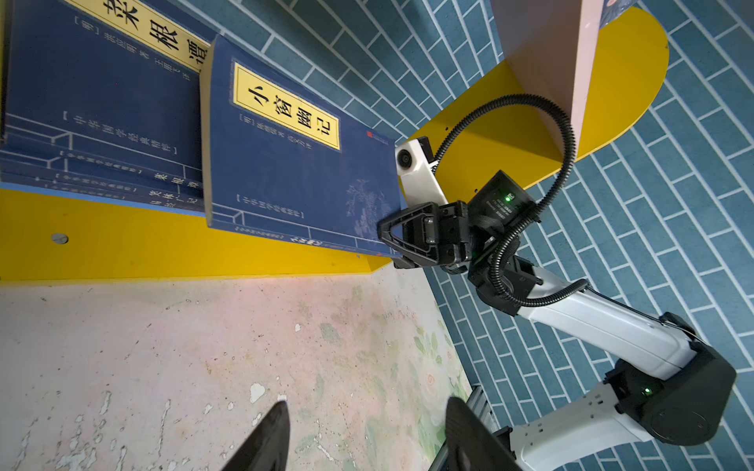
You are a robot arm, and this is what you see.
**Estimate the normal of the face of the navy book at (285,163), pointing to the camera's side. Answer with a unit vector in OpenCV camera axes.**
[0.74, -0.25, -0.62]

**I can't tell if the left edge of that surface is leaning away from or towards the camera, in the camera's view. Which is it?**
Towards.

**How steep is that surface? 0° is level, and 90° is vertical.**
15 degrees.

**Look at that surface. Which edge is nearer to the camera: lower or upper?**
The lower edge.

